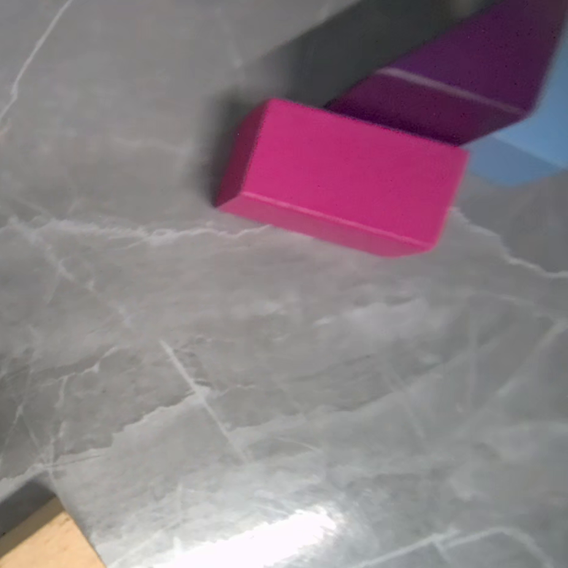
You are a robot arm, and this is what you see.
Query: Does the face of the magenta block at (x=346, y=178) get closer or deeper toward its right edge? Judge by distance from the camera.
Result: Deeper.
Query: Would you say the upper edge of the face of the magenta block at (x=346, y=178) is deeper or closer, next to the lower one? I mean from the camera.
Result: Deeper.
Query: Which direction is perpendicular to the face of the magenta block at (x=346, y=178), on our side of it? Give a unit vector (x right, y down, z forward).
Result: (0.55, -0.10, -0.83)
